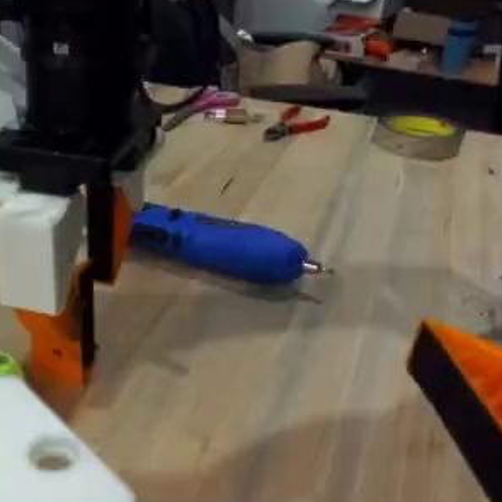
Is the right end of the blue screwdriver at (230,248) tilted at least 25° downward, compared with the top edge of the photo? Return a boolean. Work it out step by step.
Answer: Ends: right (331,274); left (132,223)
Result: false
